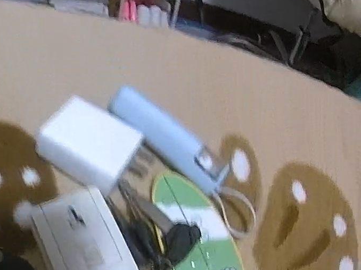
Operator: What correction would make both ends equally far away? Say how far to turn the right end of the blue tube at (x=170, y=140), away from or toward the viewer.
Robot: Turn it away from the viewer by 9 degrees.
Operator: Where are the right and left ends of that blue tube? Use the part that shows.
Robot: (x=220, y=190) and (x=116, y=93)
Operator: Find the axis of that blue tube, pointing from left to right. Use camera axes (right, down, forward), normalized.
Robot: x=0.77, y=0.63, z=-0.13
